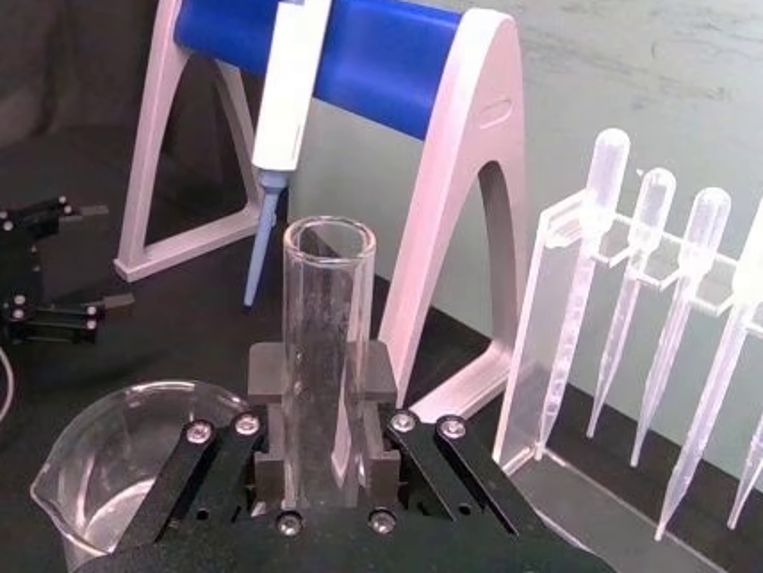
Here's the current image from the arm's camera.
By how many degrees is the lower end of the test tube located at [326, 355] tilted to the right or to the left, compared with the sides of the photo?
To the left by 1 degree.
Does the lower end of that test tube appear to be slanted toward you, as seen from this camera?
No.
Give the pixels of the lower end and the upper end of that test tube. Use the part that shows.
[322, 509] and [328, 216]
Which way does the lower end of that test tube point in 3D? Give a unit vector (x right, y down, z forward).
[-0.05, 0.91, 0.41]
